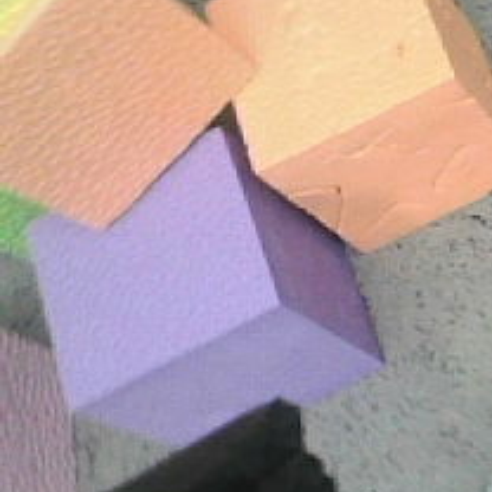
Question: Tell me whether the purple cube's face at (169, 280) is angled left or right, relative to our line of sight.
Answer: left

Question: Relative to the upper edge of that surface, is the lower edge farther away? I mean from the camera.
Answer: no

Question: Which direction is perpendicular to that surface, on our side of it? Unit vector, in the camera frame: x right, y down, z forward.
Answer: (-0.51, -0.35, -0.79)

